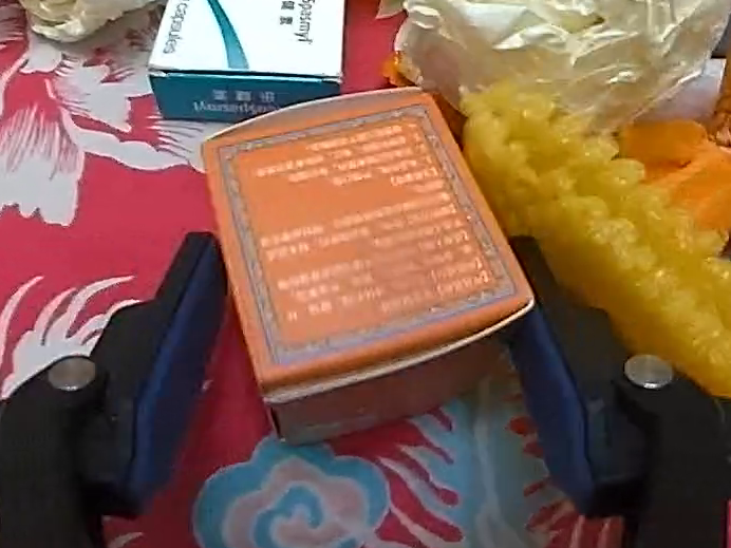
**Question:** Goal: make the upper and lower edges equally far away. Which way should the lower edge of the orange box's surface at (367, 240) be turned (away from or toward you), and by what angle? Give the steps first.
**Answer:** Normal (right, down, forward): [-0.01, -0.40, -0.92]
Result: Turn it 26 deg away from me

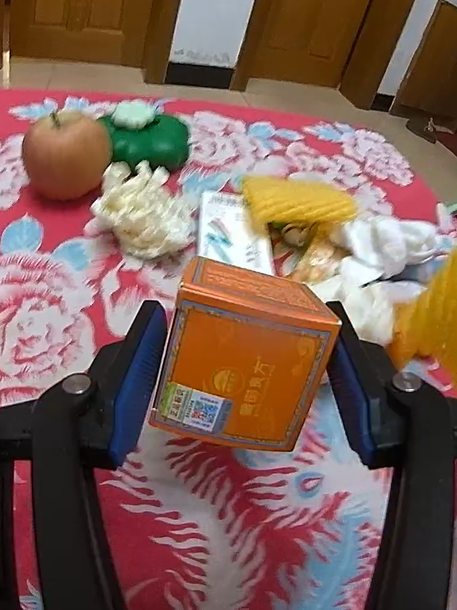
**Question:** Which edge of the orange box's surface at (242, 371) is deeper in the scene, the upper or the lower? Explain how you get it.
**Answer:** Normal (right, down, forward): [-0.02, 0.25, -0.97]
Result: The lower edge

